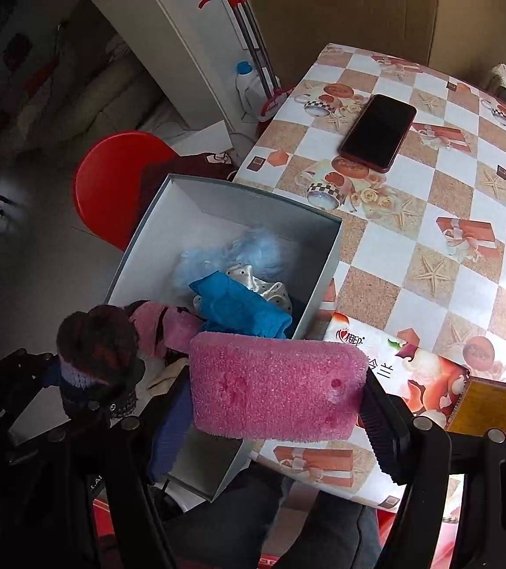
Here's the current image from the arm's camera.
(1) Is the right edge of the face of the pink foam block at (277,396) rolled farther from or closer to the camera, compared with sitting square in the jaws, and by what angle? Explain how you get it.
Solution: Normal (right, down, forward): [-0.10, 0.03, -0.99]
Line between the fingertips: [1.00, 0.00, -0.09]
Result: Closer to the camera by 1°.
